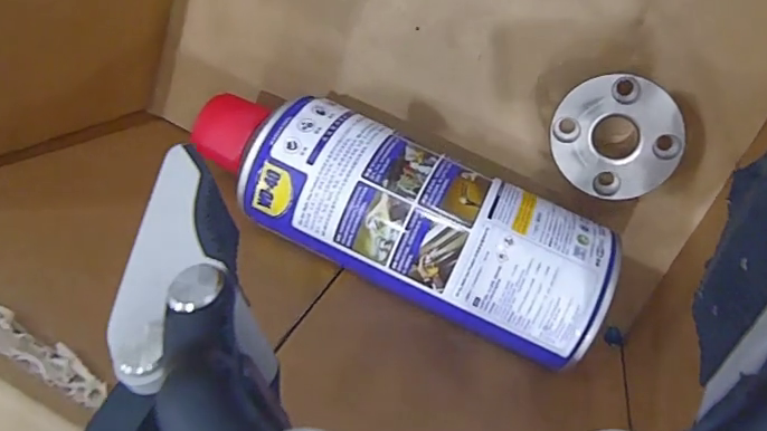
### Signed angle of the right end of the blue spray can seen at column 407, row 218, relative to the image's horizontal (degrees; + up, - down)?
-27

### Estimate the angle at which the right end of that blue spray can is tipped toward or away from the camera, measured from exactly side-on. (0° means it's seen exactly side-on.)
7° toward

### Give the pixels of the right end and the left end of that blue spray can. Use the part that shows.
column 605, row 319 and column 202, row 110

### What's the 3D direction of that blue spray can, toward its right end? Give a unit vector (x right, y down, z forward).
[0.87, 0.47, -0.15]

